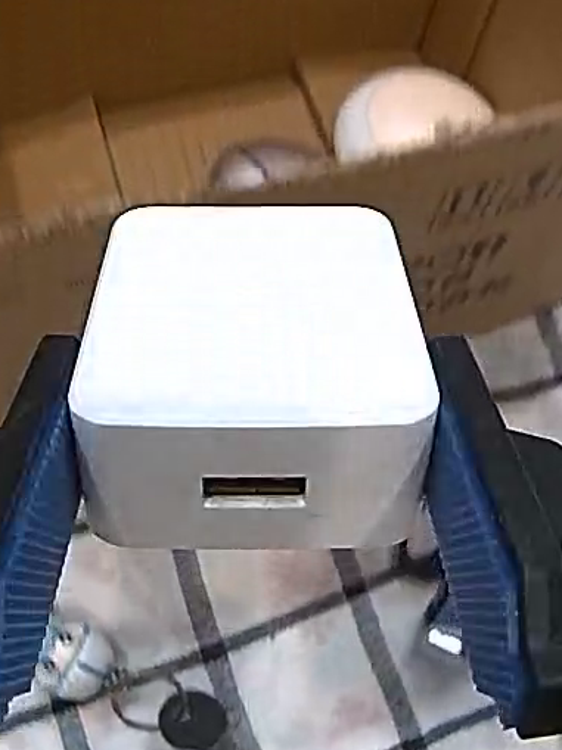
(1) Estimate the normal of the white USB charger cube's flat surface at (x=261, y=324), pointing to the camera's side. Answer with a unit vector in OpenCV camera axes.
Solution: [0.04, -0.69, -0.72]
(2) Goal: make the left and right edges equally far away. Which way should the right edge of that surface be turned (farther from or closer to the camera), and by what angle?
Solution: Turn it 2 degrees closer to the camera
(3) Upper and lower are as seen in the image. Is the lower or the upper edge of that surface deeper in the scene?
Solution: Upper
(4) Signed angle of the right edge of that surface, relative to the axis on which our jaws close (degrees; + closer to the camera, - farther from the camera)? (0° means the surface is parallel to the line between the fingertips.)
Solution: -1
